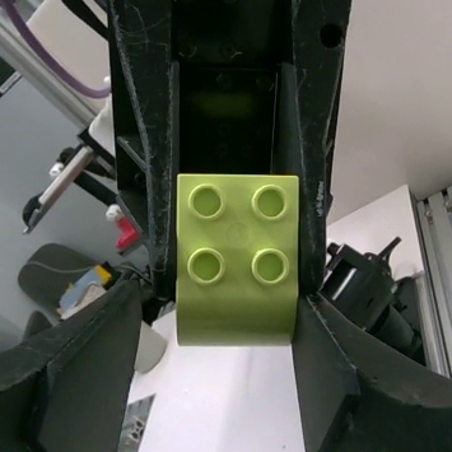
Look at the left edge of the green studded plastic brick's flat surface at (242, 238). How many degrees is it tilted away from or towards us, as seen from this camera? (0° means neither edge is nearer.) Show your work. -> Normal (right, down, forward): (0.08, -0.06, -0.99)
Result: towards us by 7°
